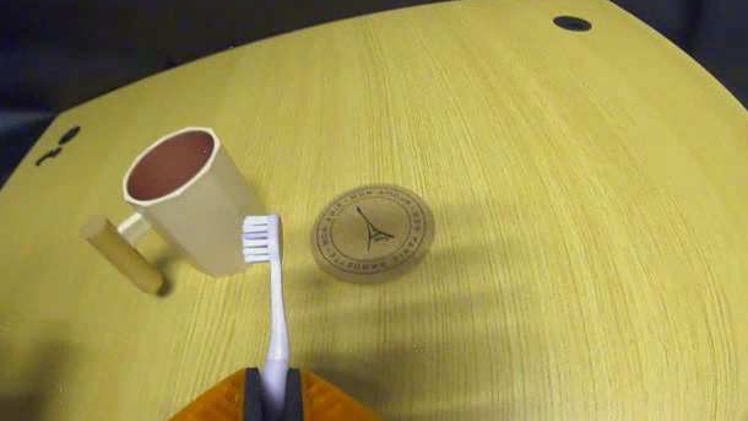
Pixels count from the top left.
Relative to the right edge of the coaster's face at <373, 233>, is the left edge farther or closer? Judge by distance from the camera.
farther
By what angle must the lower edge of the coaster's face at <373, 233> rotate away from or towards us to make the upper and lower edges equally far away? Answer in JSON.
{"turn": "away", "degrees": 34}
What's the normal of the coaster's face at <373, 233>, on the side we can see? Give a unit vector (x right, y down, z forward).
[-0.21, -0.59, -0.78]
